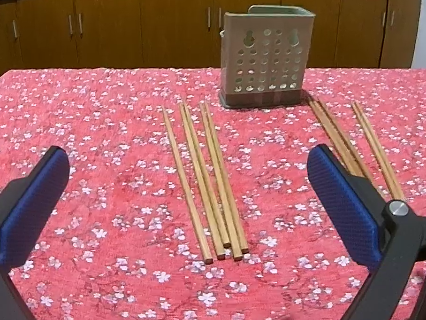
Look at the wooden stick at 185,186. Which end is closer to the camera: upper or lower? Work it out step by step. Ends: upper 163,107; lower 209,263
Axis, lower to upper (right, down, forward): x=-0.28, y=-0.62, z=0.73
Result: lower
